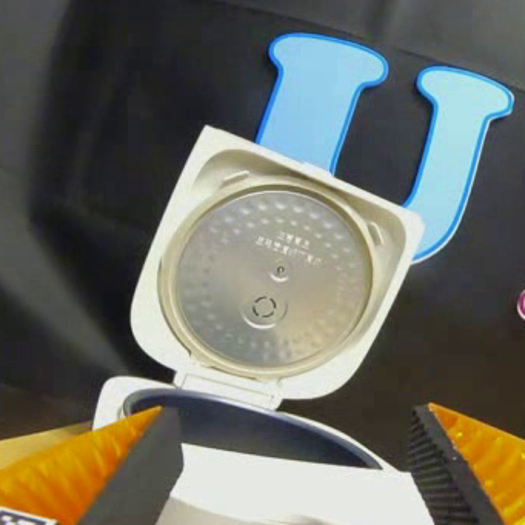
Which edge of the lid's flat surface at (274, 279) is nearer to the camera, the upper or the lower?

Upper

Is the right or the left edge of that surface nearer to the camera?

Left

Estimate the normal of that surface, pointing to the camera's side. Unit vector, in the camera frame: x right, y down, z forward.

x=0.16, y=0.24, z=-0.96

